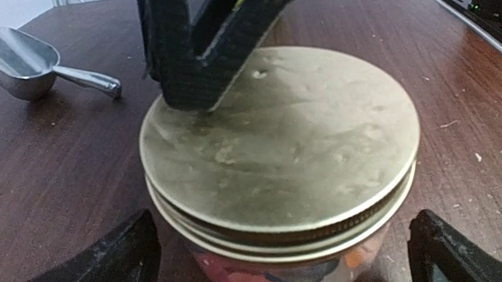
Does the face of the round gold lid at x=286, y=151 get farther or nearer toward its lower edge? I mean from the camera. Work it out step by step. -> Normal (right, down, forward): [-0.11, -0.70, -0.70]
Result: Nearer
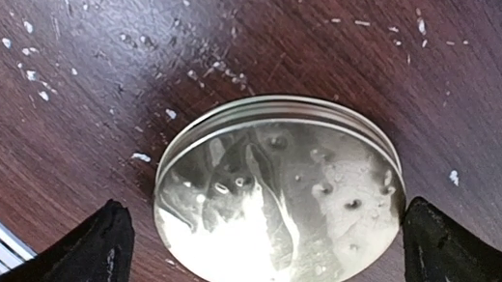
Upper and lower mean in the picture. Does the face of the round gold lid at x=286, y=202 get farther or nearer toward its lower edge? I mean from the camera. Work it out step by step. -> Normal (right, down, forward): [-0.02, 0.45, -0.89]
Result: Farther
